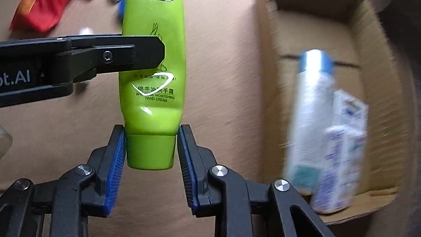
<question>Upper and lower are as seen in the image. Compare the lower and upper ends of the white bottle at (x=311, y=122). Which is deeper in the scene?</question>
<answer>the upper end</answer>
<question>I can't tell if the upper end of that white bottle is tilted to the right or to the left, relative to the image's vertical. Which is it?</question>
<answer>to the right</answer>
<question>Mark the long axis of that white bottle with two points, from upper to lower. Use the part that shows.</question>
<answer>(x=317, y=49) and (x=292, y=192)</answer>
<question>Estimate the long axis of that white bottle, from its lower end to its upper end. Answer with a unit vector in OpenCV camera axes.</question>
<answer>(0.35, -0.90, 0.27)</answer>
